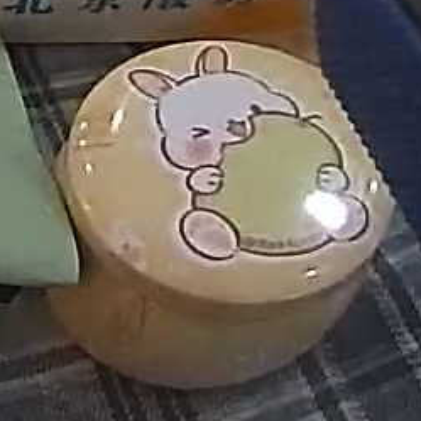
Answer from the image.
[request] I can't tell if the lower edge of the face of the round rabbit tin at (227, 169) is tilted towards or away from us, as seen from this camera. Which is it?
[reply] Towards us.
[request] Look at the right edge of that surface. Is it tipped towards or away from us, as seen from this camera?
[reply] Away from us.
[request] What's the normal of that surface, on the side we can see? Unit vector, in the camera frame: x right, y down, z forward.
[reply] (0.23, -0.55, -0.80)
